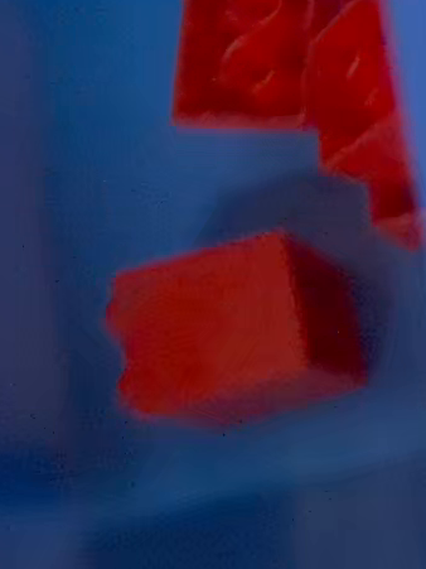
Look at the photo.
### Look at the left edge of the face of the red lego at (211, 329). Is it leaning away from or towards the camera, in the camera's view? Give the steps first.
Normal (right, down, forward): [-0.49, -0.17, -0.86]
Result: away from the camera

